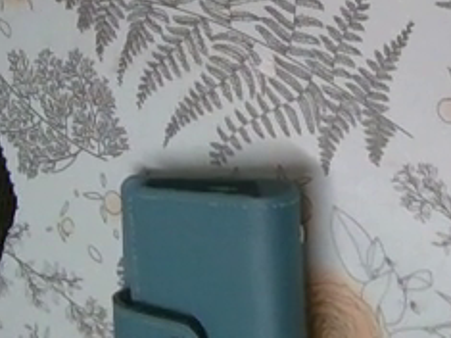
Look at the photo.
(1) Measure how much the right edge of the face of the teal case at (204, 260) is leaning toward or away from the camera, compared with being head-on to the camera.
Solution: 38 degrees toward the camera
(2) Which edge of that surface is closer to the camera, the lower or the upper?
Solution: the upper edge
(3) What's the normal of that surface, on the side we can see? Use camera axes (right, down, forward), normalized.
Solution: [-0.56, 0.28, -0.78]
